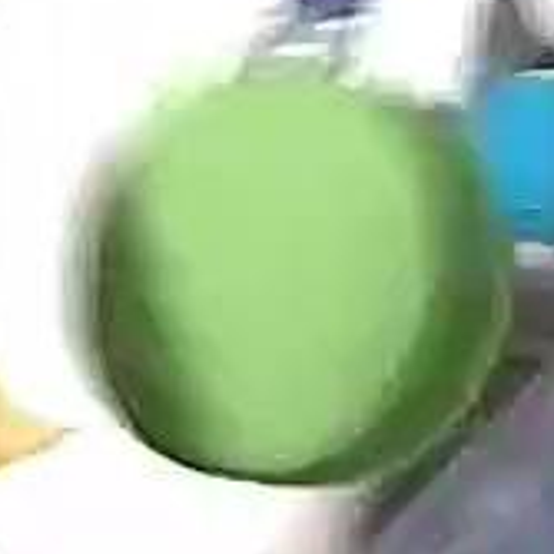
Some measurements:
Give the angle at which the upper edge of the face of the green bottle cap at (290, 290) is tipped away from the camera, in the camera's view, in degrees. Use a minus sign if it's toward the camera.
3

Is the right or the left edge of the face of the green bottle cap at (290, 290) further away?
left

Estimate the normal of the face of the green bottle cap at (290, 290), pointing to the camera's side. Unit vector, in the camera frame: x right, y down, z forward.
[-0.24, -0.06, -0.97]

